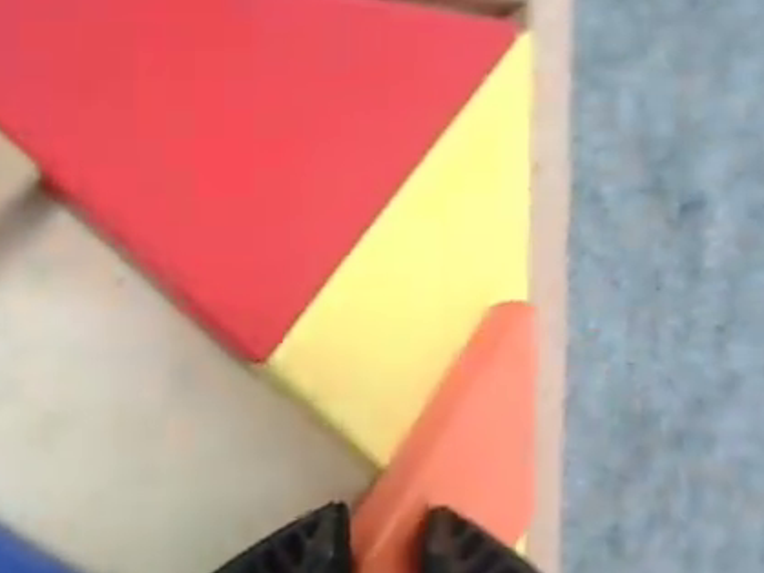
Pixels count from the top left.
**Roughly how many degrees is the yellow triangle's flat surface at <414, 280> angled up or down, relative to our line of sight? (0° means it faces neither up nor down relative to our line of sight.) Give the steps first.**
Normal (right, down, forward): x=0.59, y=0.08, z=-0.80
Result: Down by 5 degrees.

